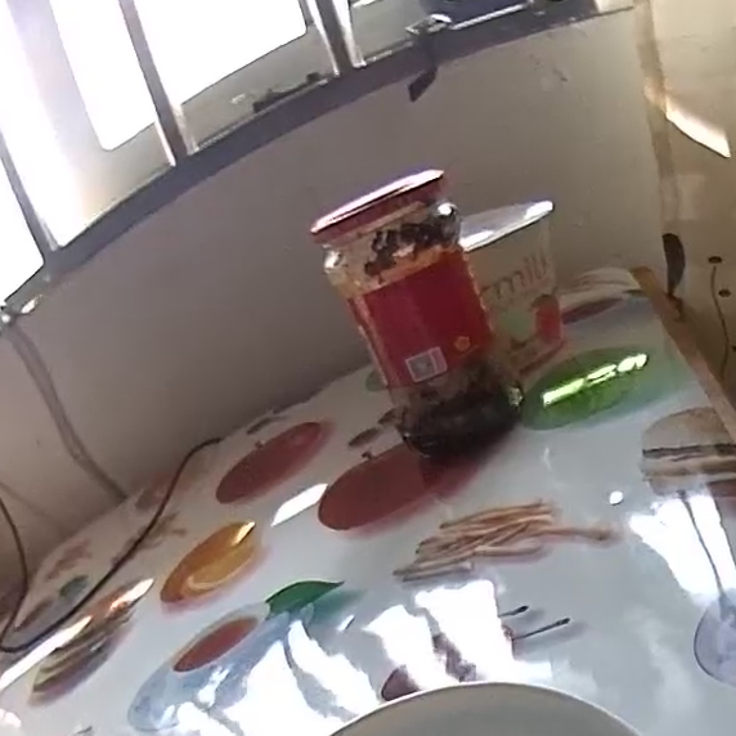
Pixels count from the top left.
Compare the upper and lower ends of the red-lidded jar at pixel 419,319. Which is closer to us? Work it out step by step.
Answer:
Ends: upper 374,189; lower 468,449
Axis, lower to upper (right, down, forward): [-0.40, -0.88, -0.25]
Result: upper
